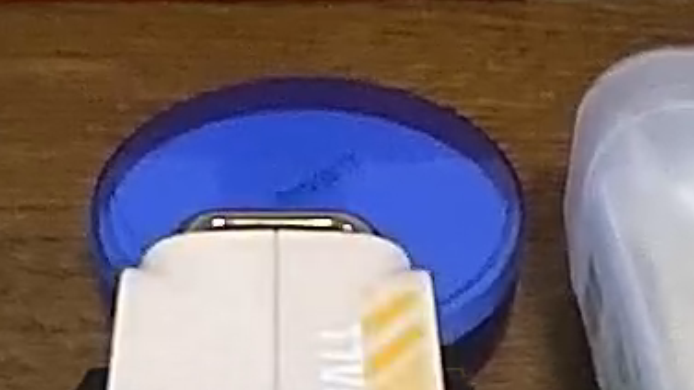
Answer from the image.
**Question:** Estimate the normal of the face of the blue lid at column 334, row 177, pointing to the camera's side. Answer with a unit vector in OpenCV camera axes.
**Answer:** (0.01, -0.76, -0.65)

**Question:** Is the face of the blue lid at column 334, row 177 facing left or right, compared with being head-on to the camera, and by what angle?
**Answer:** 1° right

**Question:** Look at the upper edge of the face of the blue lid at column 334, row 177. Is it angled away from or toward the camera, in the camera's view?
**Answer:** away from the camera

